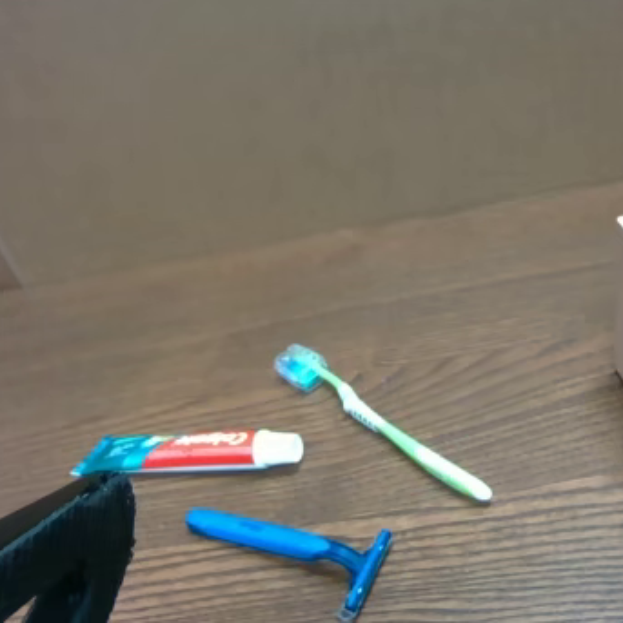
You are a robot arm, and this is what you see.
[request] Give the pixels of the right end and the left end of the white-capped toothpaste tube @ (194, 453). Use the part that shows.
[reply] (302, 449) and (72, 457)
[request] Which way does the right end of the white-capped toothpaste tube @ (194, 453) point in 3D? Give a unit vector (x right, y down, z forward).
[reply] x=0.90, y=-0.10, z=-0.42
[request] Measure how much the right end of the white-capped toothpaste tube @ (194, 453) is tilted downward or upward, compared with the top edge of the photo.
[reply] up by 2°
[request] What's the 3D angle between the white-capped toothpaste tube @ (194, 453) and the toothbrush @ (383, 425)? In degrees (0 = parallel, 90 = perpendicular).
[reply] 40°
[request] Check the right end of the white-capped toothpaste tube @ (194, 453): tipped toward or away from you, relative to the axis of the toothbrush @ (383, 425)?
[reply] away
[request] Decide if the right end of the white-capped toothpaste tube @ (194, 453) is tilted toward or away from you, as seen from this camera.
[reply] toward
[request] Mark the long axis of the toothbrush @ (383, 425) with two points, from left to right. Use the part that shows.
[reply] (283, 349) and (487, 504)
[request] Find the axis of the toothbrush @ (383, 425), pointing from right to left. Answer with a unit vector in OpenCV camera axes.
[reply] x=-0.50, y=-0.32, z=0.80
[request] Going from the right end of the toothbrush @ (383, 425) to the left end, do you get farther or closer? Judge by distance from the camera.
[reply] farther
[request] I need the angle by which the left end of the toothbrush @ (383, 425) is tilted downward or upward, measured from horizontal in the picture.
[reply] up by 37°
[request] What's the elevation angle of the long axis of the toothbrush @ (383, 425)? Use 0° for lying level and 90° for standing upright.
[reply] 0°
